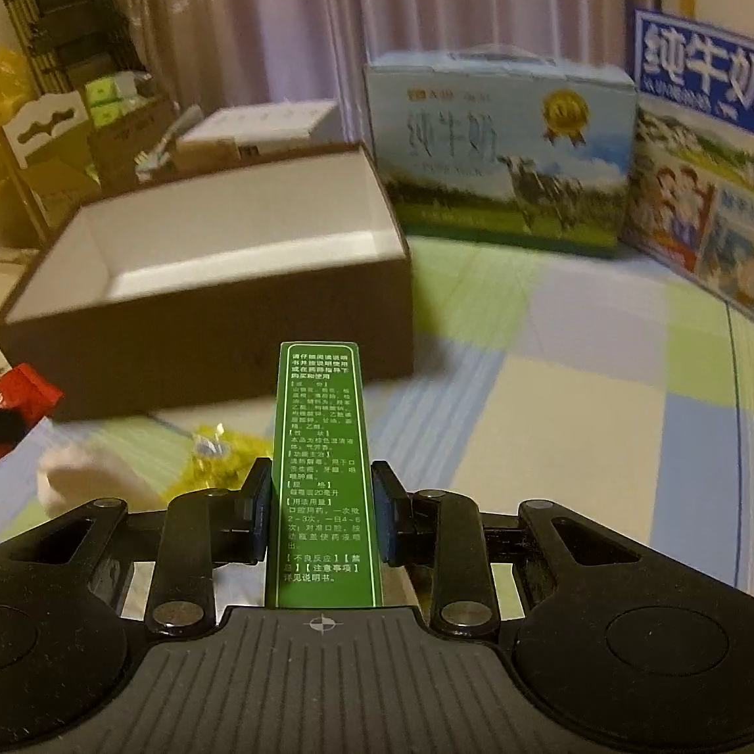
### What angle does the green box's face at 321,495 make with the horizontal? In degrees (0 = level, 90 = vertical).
9 deg

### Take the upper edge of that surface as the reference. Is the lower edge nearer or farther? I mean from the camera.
nearer

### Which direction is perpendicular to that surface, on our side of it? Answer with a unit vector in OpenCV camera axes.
[0.09, -0.72, -0.69]

